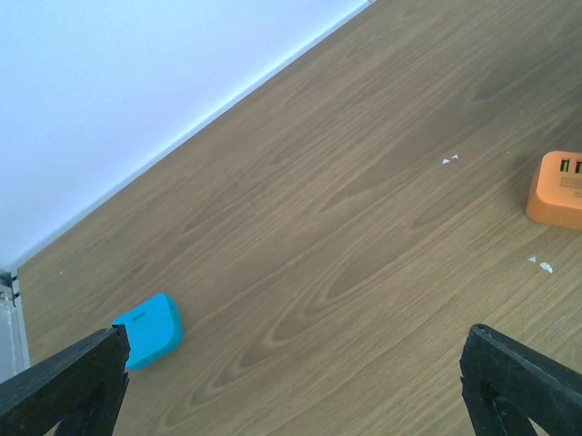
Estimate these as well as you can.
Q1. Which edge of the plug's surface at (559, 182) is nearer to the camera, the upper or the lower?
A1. lower

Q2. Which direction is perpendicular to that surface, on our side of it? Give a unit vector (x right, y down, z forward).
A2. x=-0.32, y=-0.48, z=-0.82

